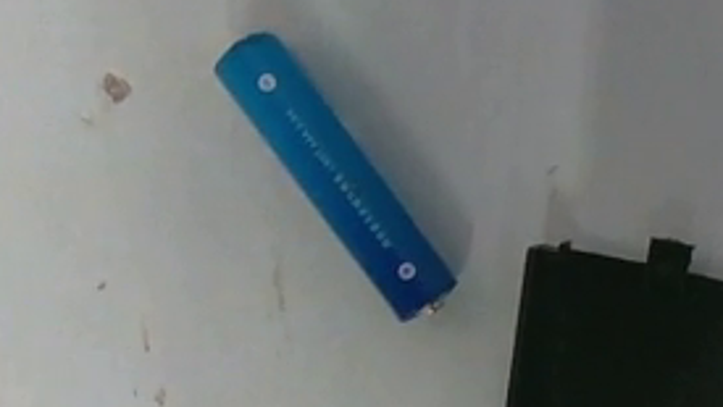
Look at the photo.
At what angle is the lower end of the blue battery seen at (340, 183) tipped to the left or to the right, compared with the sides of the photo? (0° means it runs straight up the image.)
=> 37° to the right
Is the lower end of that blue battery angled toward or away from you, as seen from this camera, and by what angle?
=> 11° toward me
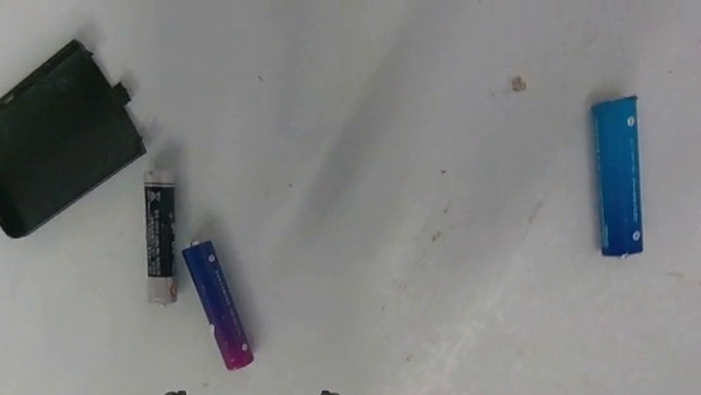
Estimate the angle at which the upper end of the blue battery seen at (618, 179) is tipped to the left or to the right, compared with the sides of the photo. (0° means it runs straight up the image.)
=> 4° to the left
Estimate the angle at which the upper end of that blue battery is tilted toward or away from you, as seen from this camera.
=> 5° toward me
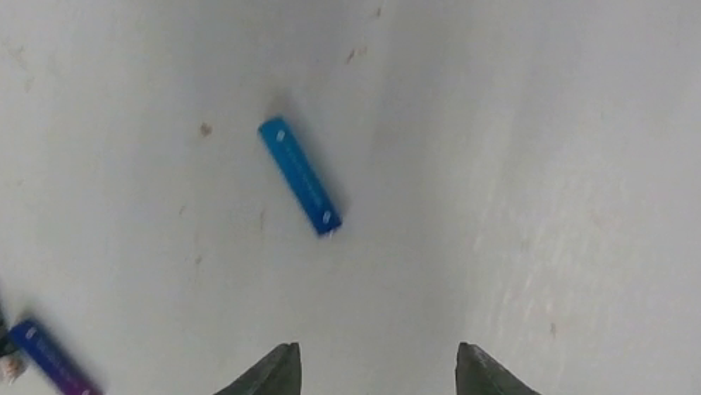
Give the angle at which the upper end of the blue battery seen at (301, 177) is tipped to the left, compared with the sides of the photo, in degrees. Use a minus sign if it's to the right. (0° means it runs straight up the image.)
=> 30
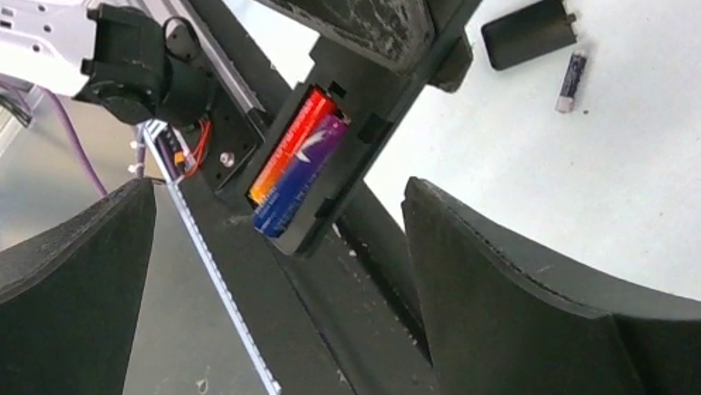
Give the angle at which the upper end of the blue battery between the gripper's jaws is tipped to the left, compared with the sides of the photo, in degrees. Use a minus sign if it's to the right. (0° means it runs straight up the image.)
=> -34
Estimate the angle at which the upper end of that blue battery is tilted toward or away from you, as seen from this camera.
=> 18° toward me
